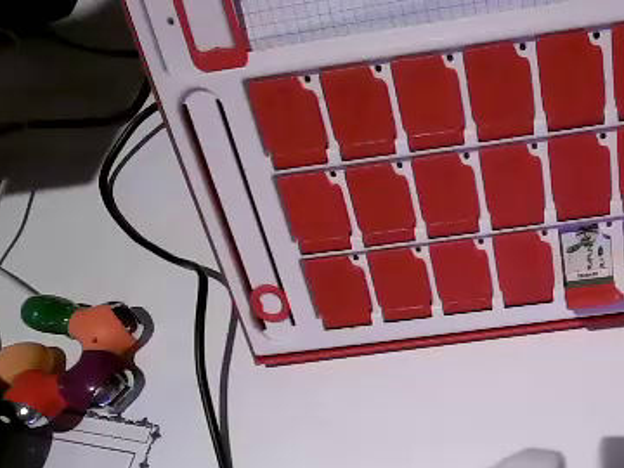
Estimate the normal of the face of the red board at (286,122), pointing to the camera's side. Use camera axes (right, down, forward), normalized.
x=-0.27, y=0.28, z=-0.92

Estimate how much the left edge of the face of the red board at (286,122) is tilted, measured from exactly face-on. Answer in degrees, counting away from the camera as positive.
17

